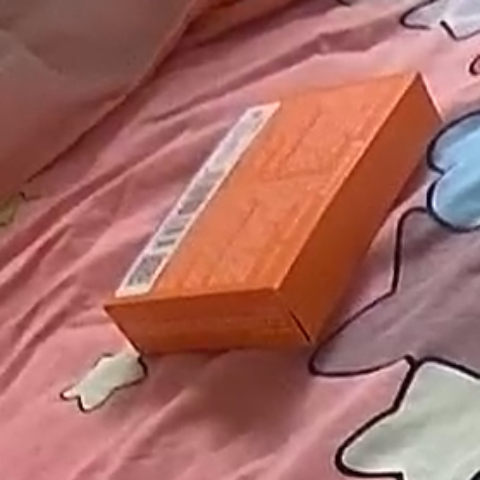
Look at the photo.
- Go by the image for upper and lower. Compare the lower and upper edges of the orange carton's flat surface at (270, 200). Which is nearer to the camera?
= the lower edge
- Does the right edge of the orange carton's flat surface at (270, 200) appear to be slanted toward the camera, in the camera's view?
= yes
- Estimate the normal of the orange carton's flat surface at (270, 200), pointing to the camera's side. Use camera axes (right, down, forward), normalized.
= (-0.50, -0.72, -0.49)
